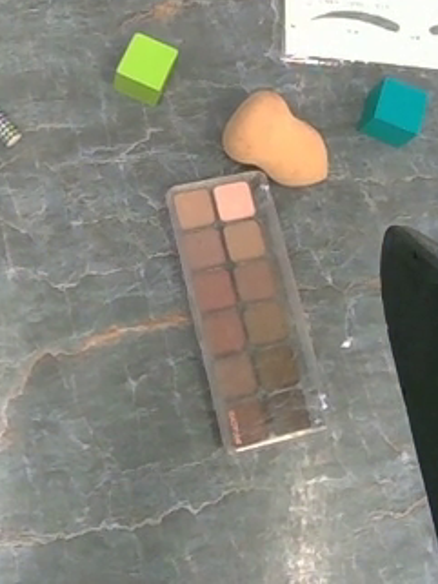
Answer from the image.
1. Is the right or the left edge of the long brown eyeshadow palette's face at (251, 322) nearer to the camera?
left
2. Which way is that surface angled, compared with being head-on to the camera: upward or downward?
up
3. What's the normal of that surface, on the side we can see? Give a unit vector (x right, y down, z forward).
(0.12, -0.18, -0.98)
